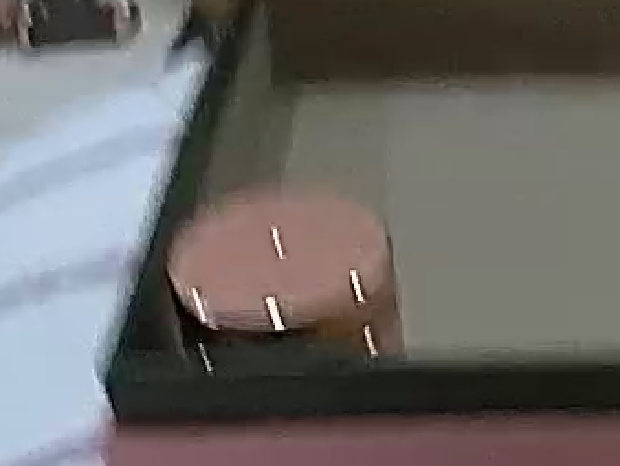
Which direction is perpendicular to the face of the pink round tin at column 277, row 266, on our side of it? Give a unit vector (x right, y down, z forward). x=-0.10, y=-0.80, z=-0.59
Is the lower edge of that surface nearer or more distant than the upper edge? Nearer.
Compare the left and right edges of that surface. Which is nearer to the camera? The right edge.
